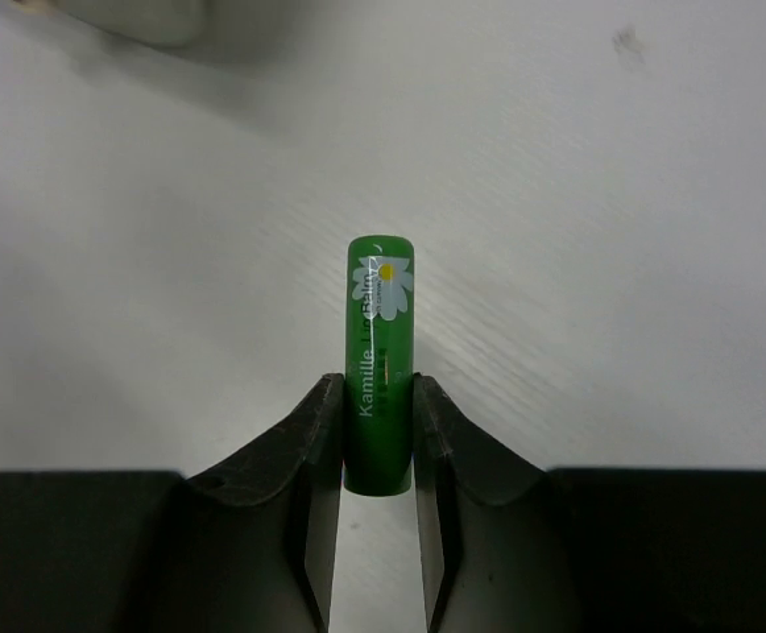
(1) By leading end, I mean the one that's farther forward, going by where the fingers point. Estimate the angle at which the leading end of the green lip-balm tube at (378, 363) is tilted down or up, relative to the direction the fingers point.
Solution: up by 39 degrees
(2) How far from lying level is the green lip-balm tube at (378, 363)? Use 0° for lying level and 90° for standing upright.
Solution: 8 degrees
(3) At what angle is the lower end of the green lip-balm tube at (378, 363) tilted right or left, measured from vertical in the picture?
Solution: left by 1 degree
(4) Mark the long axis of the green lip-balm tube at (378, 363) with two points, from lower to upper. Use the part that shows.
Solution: (376, 496) and (380, 235)
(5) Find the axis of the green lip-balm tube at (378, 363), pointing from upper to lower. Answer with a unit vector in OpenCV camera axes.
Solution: [-0.02, 1.00, -0.03]
